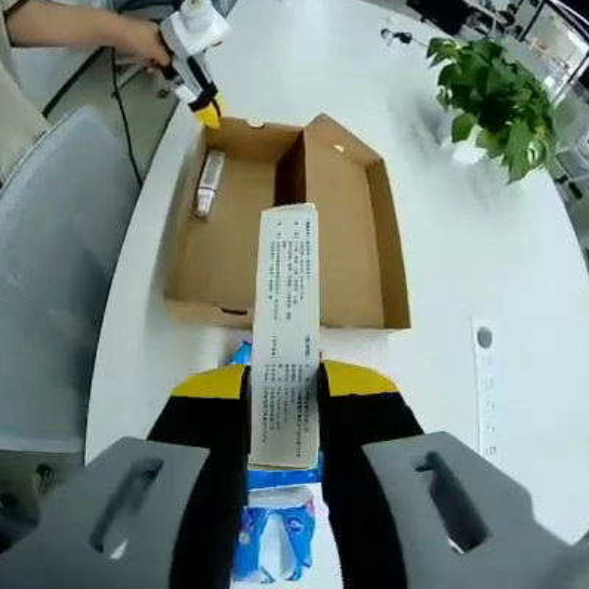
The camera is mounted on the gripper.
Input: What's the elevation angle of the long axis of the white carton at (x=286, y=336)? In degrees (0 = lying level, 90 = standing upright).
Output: 3 deg
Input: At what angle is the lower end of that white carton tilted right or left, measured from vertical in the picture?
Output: left by 1 deg
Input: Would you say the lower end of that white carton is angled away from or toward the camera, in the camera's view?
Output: toward the camera
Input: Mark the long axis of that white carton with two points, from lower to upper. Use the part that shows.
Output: (x=284, y=466) and (x=288, y=204)
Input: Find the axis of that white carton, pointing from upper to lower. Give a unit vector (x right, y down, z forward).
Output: (0.00, 0.96, -0.29)
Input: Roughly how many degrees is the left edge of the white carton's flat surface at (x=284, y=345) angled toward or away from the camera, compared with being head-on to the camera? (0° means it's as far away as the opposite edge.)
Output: away from the camera by 6 deg
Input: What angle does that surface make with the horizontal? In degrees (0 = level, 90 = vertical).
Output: 17 deg
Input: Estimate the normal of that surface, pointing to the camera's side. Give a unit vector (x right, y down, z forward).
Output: (-0.08, -0.29, -0.96)
